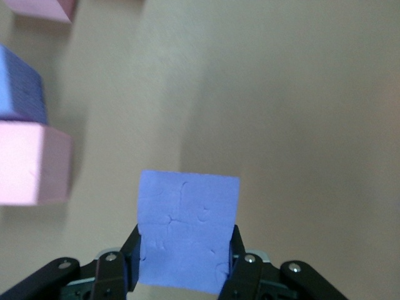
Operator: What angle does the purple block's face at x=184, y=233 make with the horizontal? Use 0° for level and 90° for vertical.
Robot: 12 degrees
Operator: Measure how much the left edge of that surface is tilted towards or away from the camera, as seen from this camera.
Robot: 9 degrees away from the camera
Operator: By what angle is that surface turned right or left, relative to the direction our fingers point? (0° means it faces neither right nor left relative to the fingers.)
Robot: 5 degrees left
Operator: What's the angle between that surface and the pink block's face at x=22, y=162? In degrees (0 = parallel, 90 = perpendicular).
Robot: 13 degrees
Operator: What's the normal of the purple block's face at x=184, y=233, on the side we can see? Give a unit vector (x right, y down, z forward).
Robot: (-0.09, -0.21, -0.97)
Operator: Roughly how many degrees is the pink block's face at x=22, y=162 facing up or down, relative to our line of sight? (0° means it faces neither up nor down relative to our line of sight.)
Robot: 5 degrees up
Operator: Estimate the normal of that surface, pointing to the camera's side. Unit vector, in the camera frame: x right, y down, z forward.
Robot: (0.11, -0.13, -0.99)
